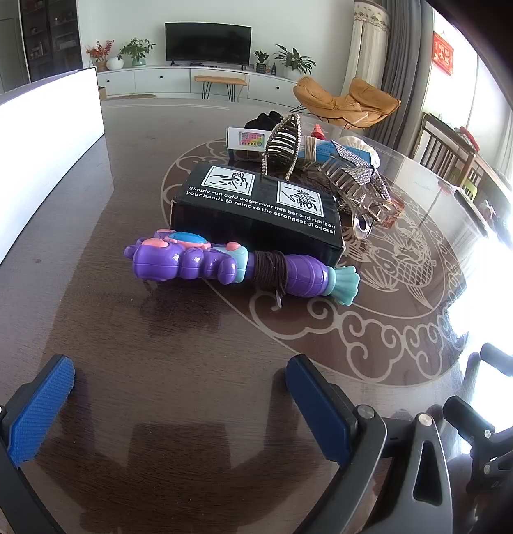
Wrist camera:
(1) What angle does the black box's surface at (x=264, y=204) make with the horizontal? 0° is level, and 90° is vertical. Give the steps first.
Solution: Normal (right, down, forward): (0.24, -0.64, -0.73)
Up: (0.23, -0.63, -0.74)
Result: 1 degree.
